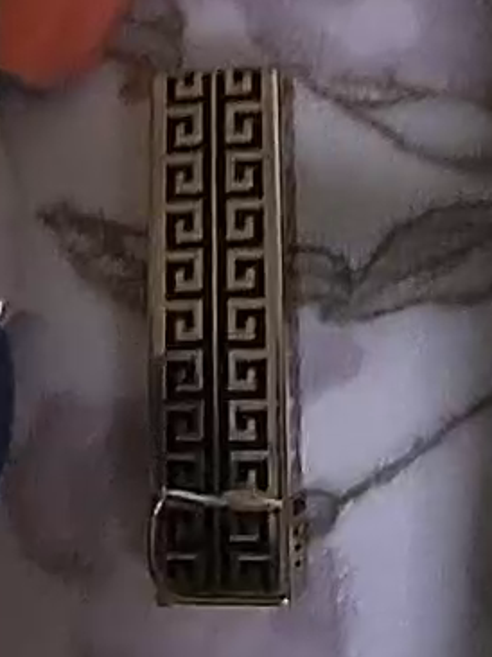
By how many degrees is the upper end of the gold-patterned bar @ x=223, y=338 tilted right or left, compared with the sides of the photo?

0°

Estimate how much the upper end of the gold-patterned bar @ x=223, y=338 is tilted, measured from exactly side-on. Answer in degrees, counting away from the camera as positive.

4

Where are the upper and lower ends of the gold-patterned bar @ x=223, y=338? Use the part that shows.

x=224, y=67 and x=224, y=608

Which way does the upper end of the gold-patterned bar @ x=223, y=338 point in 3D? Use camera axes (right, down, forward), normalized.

x=0.00, y=-1.00, z=0.07

